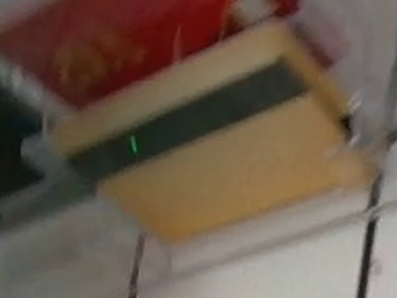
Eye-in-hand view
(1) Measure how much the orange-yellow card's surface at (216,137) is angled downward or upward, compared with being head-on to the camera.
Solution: 41° down.
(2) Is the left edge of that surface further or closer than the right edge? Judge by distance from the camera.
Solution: Further.
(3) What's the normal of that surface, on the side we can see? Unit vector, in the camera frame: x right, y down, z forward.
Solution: [-0.28, 0.64, -0.71]
